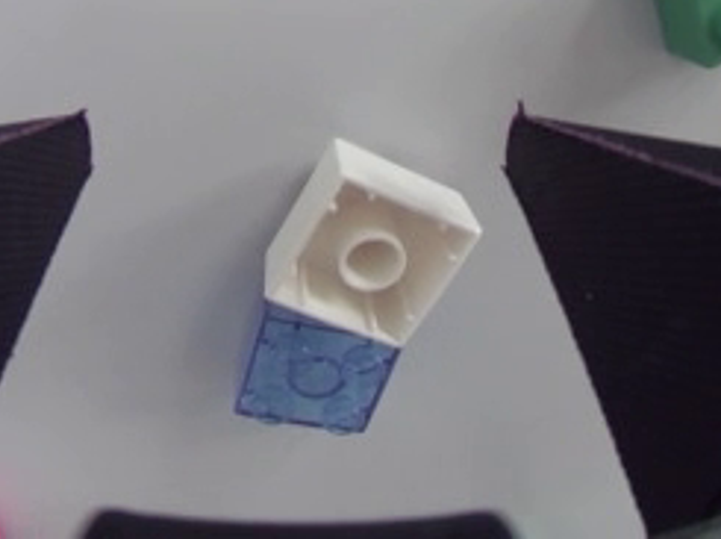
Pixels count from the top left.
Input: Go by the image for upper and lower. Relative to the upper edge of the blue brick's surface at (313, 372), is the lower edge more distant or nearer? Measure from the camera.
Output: More distant.
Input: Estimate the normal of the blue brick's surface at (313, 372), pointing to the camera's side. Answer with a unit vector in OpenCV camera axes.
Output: [0.07, 0.55, -0.83]
